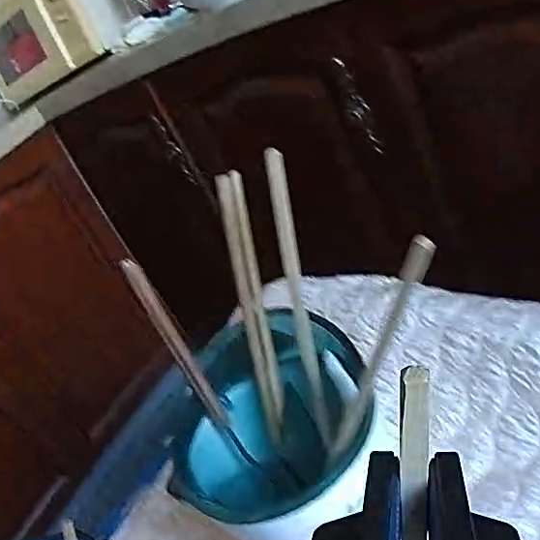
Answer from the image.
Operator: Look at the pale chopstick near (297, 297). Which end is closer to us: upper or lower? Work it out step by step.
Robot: Ends: upper (272, 147); lower (327, 446)
Axis, lower to upper (right, down, forward): x=-0.18, y=-0.95, z=-0.24
Result: the upper end
